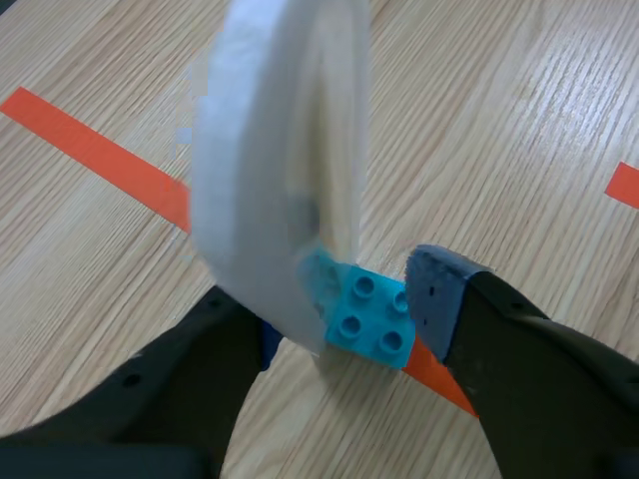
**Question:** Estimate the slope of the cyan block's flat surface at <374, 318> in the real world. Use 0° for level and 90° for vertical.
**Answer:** 7°

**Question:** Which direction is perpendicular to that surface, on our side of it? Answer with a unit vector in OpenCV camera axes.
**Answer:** [-0.05, -0.30, -0.95]

